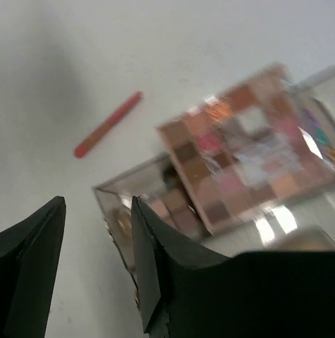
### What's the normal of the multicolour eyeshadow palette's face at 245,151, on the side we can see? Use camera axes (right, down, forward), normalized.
(0.00, 0.12, -0.99)

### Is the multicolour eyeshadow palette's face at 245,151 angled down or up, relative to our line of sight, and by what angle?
4 degrees down

